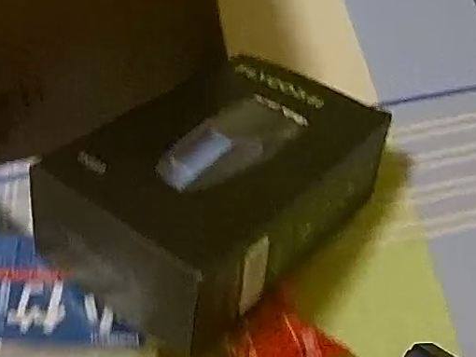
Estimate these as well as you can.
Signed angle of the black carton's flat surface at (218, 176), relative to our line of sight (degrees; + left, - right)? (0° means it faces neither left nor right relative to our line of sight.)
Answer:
-9
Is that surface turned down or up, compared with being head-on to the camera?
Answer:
Up.
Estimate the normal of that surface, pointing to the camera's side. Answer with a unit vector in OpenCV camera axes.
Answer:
x=0.12, y=-0.76, z=-0.64
